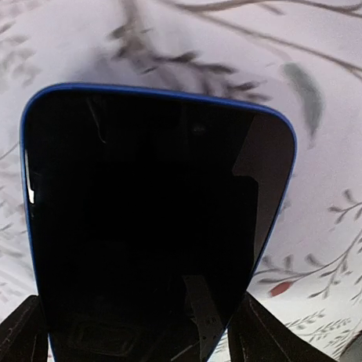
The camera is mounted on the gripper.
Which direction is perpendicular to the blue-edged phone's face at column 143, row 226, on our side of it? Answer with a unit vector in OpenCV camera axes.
[0.16, 0.38, -0.91]
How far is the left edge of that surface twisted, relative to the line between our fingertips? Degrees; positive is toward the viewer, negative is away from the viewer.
0
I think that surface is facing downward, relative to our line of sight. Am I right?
yes
